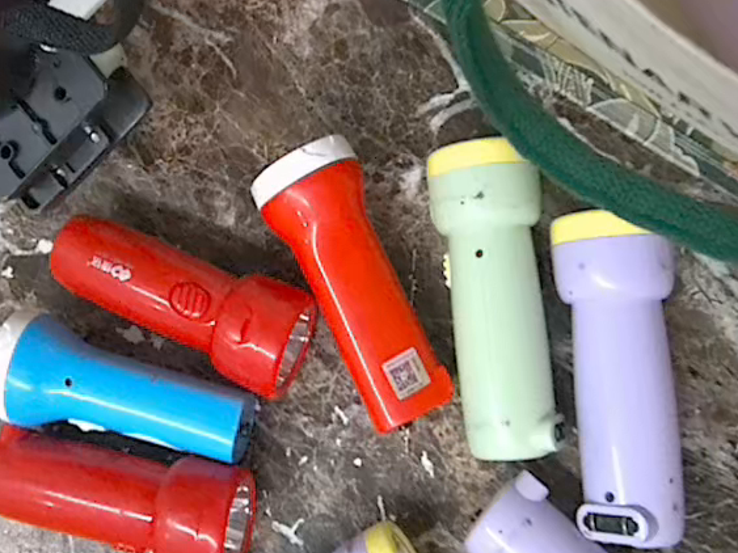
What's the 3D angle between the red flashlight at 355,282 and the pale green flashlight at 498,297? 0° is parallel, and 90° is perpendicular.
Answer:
20 degrees
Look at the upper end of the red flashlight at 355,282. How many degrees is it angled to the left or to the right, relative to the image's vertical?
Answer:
25 degrees left
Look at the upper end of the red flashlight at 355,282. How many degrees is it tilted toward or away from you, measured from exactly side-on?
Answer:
2 degrees away
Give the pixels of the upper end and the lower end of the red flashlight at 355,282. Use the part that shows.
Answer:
293,151 and 418,417
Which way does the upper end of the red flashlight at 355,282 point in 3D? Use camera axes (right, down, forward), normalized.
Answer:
(-0.45, -0.89, 0.03)
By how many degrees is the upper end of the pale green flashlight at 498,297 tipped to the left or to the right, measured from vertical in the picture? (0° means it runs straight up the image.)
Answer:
7 degrees left
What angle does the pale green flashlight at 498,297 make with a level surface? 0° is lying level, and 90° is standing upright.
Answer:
6 degrees
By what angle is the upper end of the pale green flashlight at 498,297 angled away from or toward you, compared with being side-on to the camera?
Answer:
1 degree away
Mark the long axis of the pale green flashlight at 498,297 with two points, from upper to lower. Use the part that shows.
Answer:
478,139 and 518,460
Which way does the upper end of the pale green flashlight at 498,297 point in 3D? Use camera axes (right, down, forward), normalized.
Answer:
(-0.11, -0.99, 0.05)
